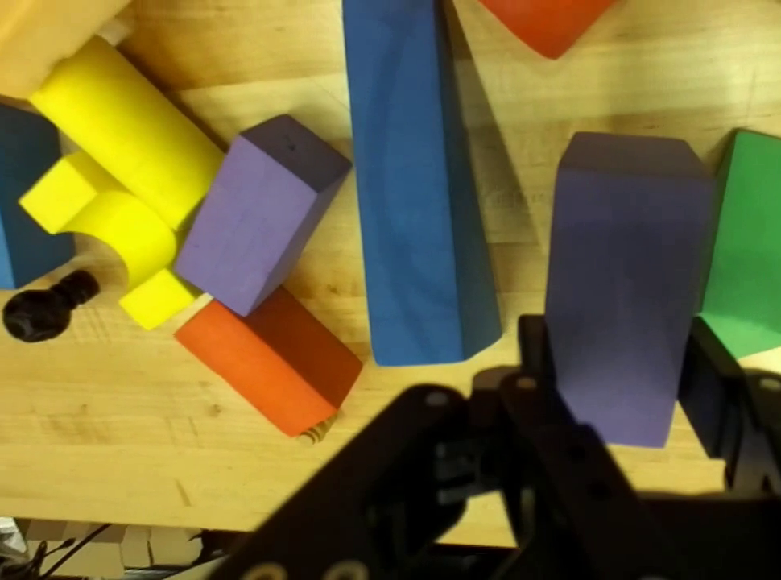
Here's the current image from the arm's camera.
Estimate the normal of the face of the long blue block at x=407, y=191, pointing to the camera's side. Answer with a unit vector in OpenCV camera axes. [-0.38, 0.07, -0.92]
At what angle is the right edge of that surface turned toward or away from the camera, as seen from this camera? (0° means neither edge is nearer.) 21 deg toward
